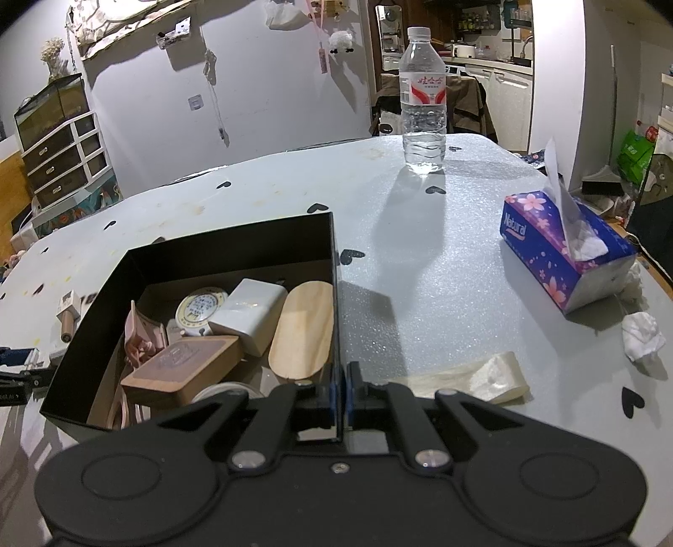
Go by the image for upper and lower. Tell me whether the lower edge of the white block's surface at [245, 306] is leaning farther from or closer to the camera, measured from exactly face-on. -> Closer to the camera.
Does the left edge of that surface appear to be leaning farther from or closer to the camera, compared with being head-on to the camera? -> Farther from the camera.
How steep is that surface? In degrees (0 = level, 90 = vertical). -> 1°.
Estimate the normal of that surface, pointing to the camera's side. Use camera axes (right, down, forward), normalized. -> (-0.14, -0.76, -0.63)
